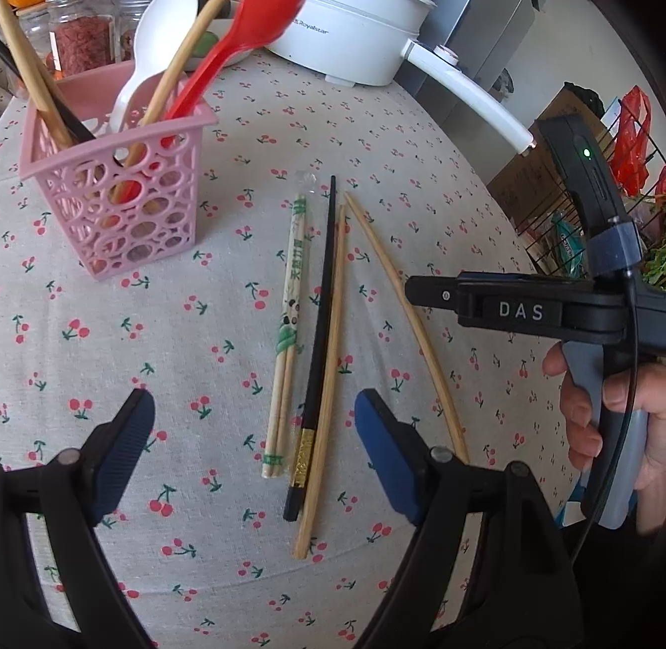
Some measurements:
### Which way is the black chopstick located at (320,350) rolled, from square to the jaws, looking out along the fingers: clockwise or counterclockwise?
CW.

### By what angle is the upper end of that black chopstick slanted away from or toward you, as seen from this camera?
28° away.

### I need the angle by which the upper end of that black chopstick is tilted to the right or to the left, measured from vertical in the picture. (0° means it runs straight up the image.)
7° right.

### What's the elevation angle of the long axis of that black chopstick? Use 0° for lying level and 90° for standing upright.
2°.

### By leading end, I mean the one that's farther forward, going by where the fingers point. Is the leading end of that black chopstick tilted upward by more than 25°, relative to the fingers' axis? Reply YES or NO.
YES

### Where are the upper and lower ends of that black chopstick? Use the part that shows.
(333,176) and (291,521)

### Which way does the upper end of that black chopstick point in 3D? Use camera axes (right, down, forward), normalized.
(0.08, -0.90, 0.42)

